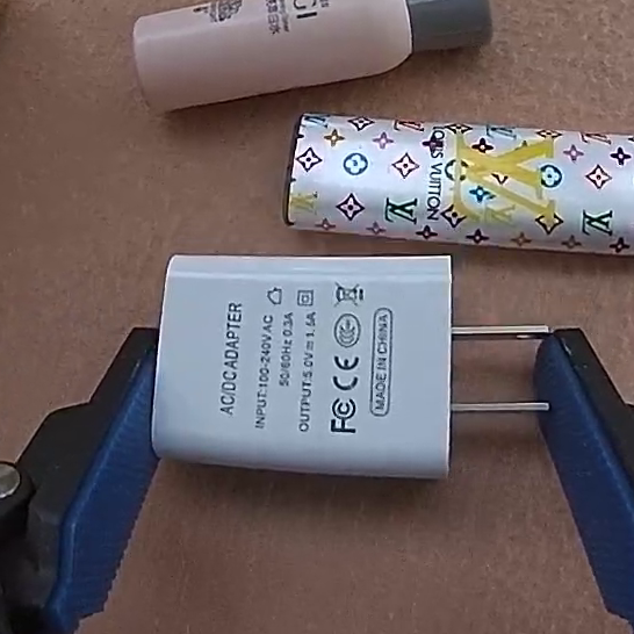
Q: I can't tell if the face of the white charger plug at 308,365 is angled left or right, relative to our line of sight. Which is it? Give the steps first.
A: Normal (right, down, forward): x=-0.14, y=-0.13, z=-0.98
Result: left
